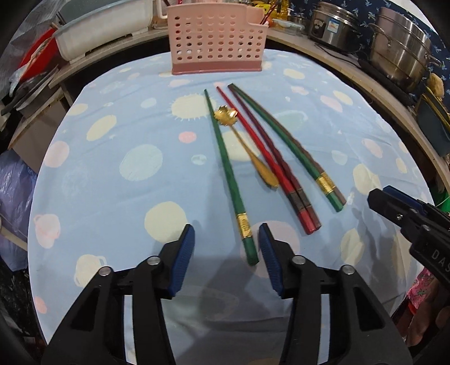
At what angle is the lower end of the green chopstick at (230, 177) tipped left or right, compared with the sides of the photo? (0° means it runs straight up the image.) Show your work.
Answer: Ends: lower (254, 265); upper (205, 89)
Result: 16° right
